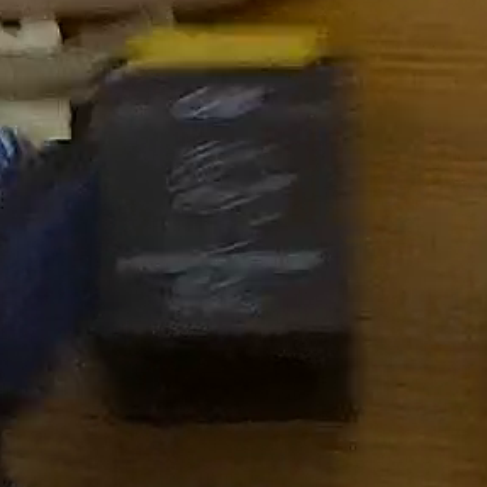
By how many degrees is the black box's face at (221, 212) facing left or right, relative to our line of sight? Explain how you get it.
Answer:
Normal (right, down, forward): [-0.13, -0.29, -0.95]
Result: left by 9 deg
